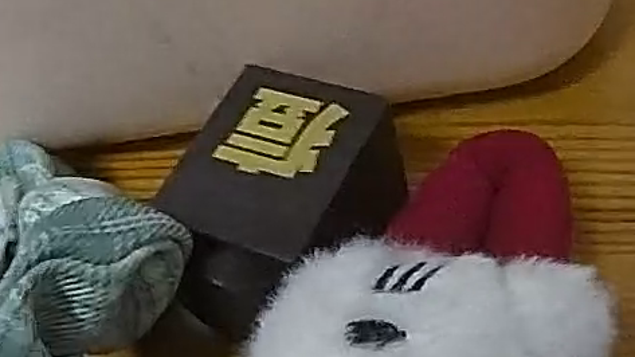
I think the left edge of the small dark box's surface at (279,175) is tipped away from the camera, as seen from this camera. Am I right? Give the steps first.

Normal (right, down, forward): x=-0.18, y=-0.61, z=-0.77
Result: yes

